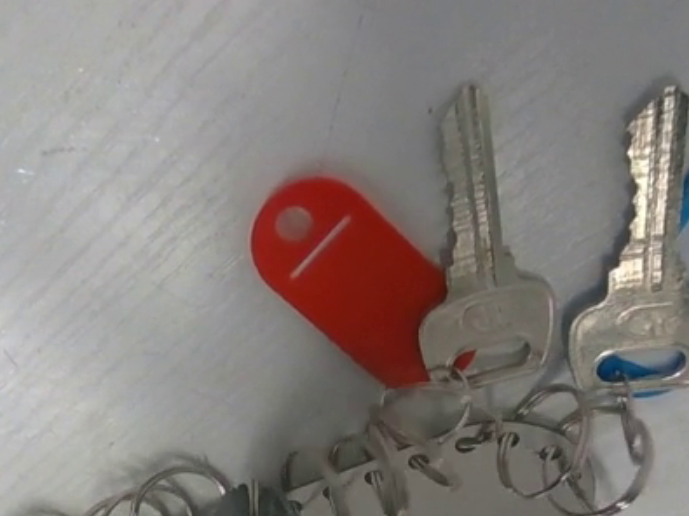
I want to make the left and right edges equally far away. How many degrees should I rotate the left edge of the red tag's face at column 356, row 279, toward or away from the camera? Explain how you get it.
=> Normal (right, down, forward): (0.04, 0.40, -0.92)
Result: Turn it 4 deg away from the camera
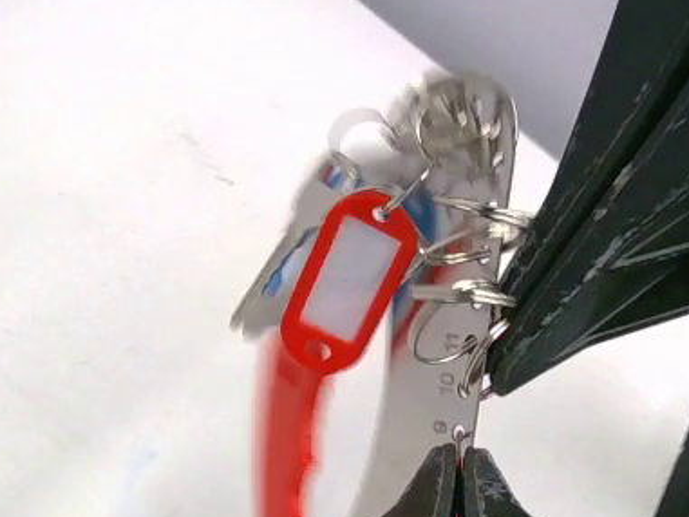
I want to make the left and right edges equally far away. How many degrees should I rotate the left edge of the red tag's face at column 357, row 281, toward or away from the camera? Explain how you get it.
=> Normal (right, down, forward): (-0.07, -0.01, -1.00)
Result: Turn it 3 deg toward the camera
